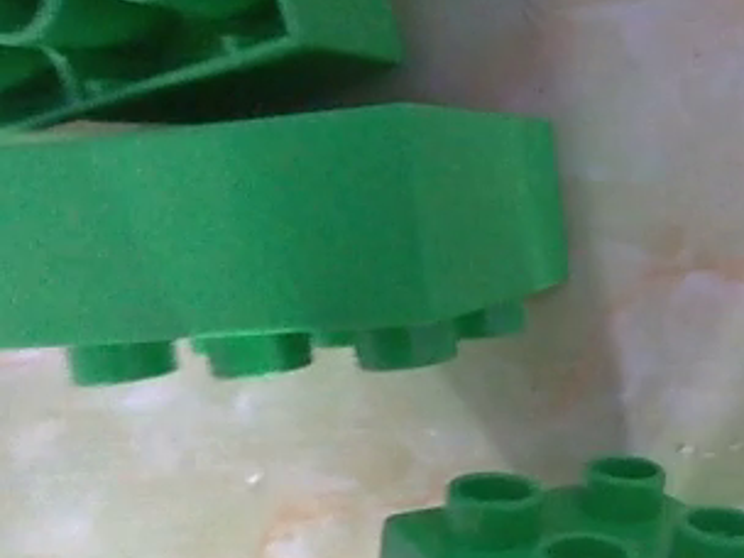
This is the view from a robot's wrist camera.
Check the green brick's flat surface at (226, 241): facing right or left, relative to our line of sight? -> left
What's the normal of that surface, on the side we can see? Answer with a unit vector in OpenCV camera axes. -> [-0.54, 0.13, -0.83]
